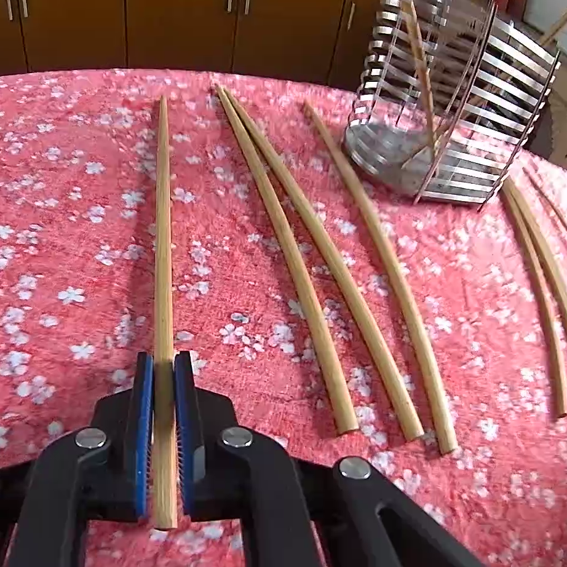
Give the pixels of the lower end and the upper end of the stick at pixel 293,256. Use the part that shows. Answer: 349,432 and 217,86
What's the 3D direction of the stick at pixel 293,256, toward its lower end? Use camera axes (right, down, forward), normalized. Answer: x=0.27, y=0.81, z=-0.52
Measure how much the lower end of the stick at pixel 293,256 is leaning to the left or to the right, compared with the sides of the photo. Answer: 21 degrees to the right
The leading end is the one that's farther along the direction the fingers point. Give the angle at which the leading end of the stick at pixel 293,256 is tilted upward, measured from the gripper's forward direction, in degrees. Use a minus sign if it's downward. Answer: 37
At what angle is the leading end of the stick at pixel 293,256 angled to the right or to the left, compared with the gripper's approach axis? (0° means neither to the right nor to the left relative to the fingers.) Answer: 7 degrees to the left
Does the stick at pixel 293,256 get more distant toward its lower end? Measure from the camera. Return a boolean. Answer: False
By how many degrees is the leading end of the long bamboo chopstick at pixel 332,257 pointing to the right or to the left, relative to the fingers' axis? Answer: 13 degrees to the left
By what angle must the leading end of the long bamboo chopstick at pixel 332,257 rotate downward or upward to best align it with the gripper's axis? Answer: Turn it 36 degrees downward
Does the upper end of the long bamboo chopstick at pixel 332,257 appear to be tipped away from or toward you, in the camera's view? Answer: Away from me
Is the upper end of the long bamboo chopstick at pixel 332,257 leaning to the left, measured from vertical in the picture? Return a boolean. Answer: True
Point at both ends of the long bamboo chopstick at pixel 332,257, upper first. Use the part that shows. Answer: 223,89 and 415,439
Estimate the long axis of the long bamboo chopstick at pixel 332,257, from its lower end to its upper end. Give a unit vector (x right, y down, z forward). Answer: x=-0.36, y=-0.79, z=0.50
